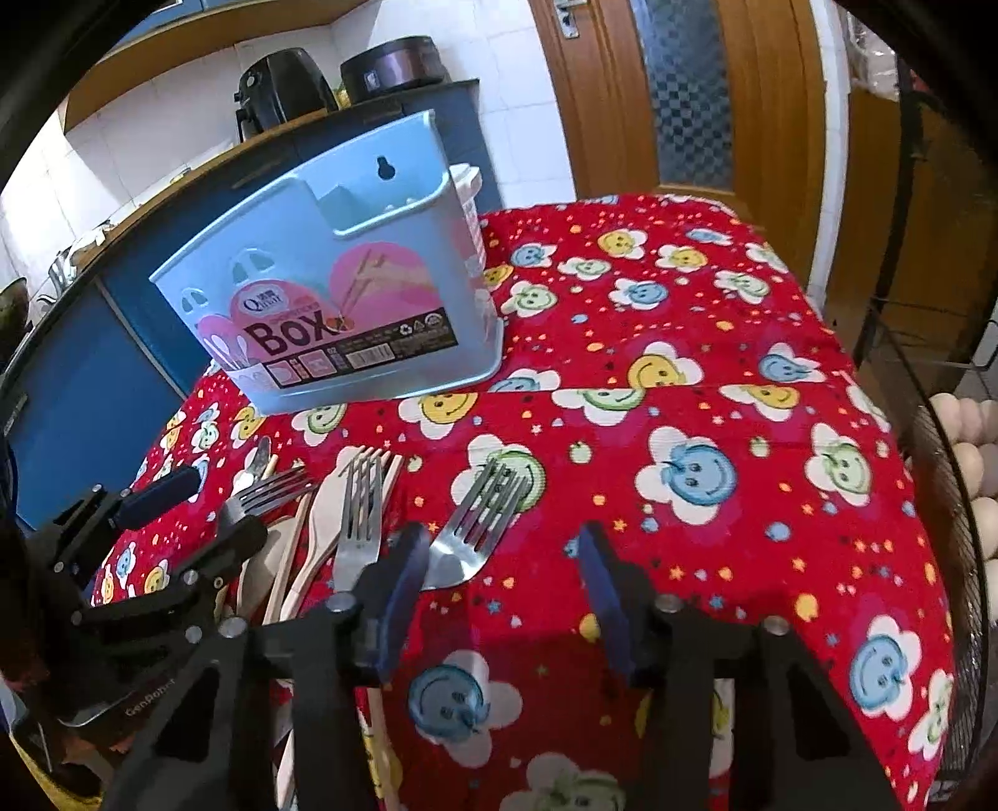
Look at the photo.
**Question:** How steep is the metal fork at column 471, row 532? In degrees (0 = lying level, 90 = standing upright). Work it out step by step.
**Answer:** Ends: upper column 512, row 469; lower column 430, row 595
Axis, lower to upper (right, down, forward): x=0.53, y=-0.76, z=0.37
Up: x=-0.28, y=-0.69, z=-0.67
Result: 7°

